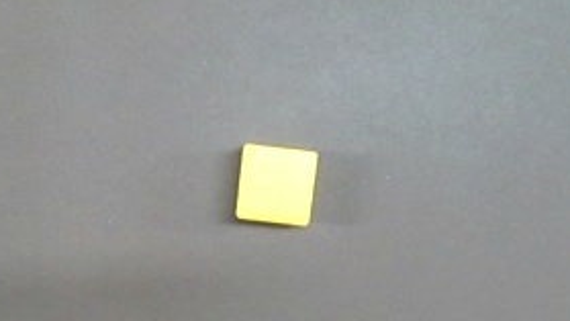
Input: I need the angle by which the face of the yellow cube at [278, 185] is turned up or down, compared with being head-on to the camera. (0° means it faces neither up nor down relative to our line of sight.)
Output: 1° up
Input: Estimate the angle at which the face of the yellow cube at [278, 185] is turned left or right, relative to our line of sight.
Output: 5° right
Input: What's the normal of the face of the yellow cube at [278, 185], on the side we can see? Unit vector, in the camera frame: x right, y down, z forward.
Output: (0.09, -0.05, -0.99)
